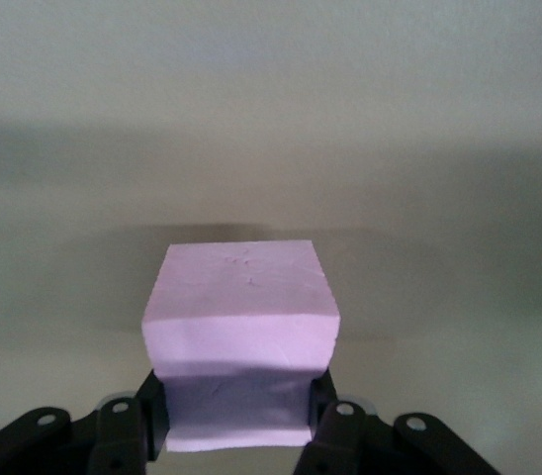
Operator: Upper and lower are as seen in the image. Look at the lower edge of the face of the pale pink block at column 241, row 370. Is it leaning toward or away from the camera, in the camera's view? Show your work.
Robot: Normal (right, down, forward): x=0.06, y=0.40, z=-0.92
Result: away from the camera
